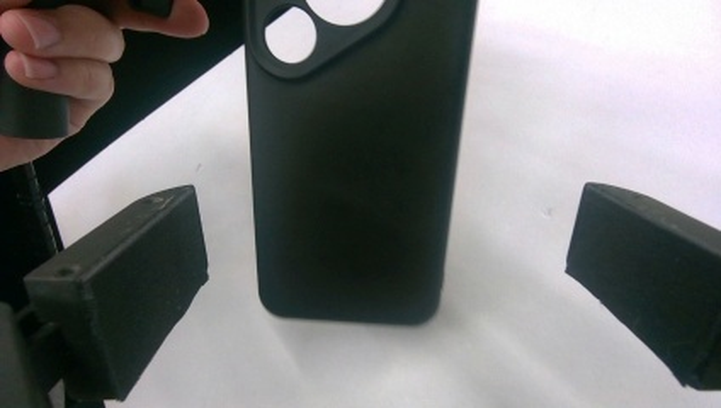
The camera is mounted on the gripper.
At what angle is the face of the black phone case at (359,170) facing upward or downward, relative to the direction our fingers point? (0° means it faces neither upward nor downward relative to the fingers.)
down by 5 deg
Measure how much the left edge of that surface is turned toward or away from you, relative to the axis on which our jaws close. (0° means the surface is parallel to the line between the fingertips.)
away by 4 deg
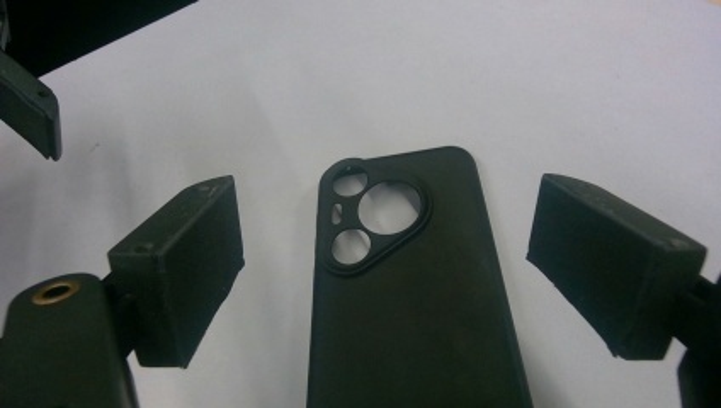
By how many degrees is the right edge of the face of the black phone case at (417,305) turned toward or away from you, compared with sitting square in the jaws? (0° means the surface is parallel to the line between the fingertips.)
toward by 13 deg
